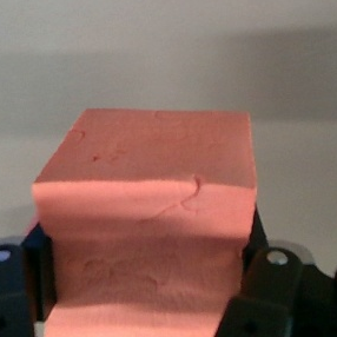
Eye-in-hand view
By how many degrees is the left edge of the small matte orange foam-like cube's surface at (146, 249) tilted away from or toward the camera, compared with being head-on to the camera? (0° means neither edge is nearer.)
Away by 7°.

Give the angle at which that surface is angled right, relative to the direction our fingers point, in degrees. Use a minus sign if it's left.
-1

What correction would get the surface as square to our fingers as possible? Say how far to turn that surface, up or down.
Turn it up by 11°.

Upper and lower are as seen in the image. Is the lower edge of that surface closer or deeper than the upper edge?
Deeper.

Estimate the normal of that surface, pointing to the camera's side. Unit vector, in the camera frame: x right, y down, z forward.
[-0.05, 0.49, -0.87]

